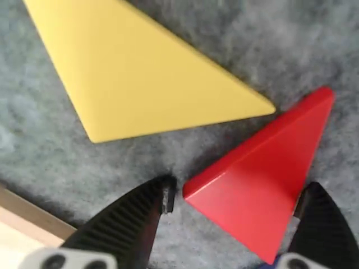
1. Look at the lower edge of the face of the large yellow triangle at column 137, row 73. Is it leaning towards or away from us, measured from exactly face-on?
away
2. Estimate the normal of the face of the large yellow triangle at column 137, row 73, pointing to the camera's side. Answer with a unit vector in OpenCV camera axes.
x=0.01, y=0.51, z=-0.86
